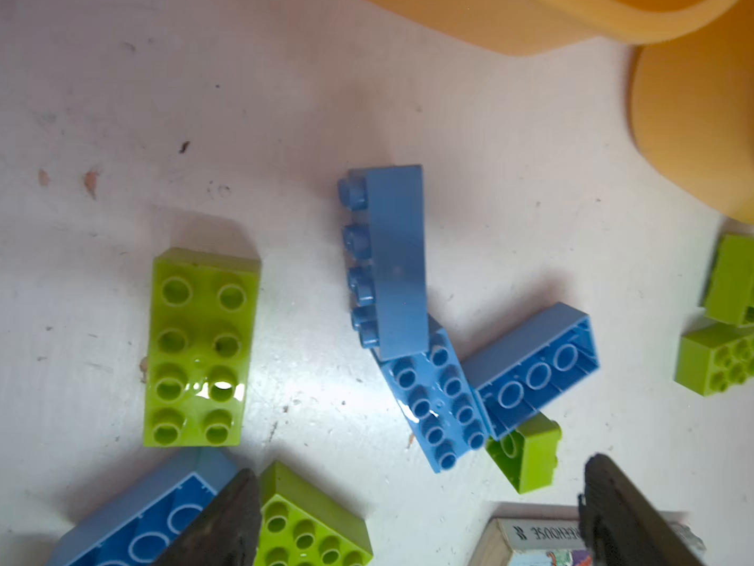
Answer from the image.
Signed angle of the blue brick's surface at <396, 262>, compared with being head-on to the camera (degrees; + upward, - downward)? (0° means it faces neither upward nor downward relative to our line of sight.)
-13
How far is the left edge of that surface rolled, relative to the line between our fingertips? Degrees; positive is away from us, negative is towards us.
-17
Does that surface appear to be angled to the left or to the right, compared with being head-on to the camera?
to the right
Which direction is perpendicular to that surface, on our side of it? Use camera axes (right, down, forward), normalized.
(0.26, 0.26, -0.93)
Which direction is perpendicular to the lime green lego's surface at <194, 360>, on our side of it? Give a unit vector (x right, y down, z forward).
(0.29, 0.26, -0.92)
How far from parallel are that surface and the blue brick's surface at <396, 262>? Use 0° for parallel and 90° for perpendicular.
2°
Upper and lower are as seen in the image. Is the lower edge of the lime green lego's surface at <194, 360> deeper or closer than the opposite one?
deeper
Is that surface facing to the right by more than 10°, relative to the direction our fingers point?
yep
